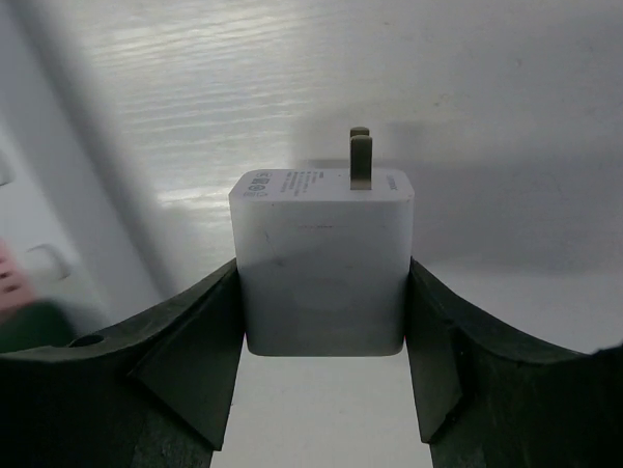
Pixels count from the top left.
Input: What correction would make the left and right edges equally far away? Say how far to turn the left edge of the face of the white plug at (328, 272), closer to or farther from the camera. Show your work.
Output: Normal (right, down, forward): (-0.07, 0.39, -0.92)
Result: Turn it 2 degrees closer to the camera.
